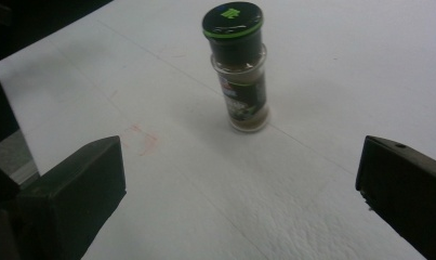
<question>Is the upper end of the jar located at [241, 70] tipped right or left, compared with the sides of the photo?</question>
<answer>Left</answer>
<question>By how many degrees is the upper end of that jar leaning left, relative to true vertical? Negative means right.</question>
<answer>-1</answer>
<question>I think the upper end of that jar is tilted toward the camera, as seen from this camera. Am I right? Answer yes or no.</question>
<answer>Yes</answer>
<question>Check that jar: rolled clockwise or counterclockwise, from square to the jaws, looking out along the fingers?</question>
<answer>Counterclockwise</answer>
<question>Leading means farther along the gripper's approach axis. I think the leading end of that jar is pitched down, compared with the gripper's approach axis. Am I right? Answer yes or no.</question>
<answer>Yes</answer>
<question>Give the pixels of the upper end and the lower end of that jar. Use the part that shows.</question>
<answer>[230, 2] and [250, 132]</answer>
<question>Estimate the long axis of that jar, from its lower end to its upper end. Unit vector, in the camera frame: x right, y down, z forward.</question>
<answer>x=-0.20, y=-0.62, z=-0.76</answer>
